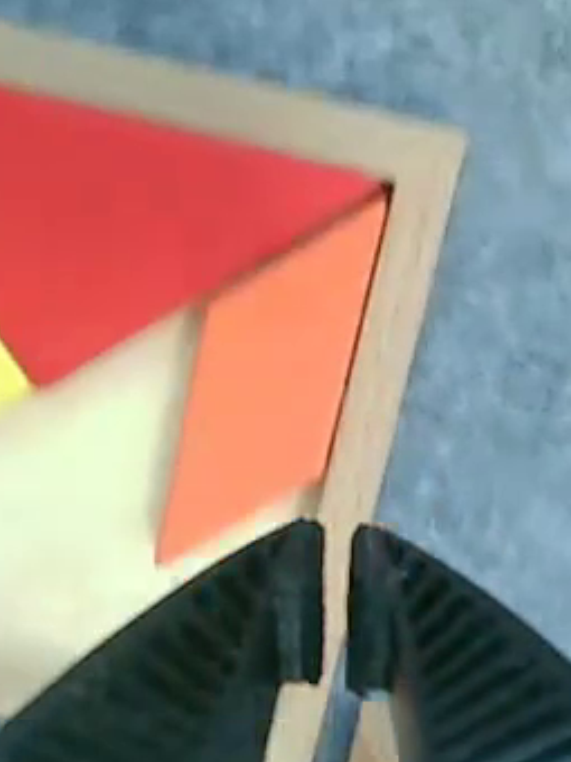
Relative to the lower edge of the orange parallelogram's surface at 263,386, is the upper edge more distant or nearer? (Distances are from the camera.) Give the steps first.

Normal (right, down, forward): [-0.09, 0.20, -0.98]
Result: Nearer.

